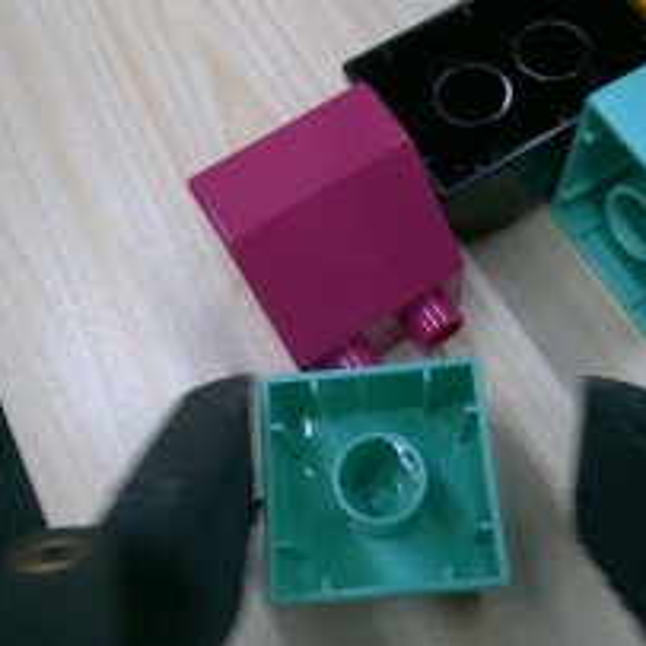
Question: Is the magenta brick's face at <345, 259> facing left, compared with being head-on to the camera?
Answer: Nope

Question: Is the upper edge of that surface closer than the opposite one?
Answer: Yep

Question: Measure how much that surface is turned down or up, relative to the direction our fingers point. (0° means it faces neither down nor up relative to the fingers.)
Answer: Down by 3 degrees

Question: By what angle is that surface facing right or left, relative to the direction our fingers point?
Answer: Right by 17 degrees

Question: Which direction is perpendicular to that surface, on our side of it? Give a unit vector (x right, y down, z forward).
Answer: (0.25, 0.26, -0.93)

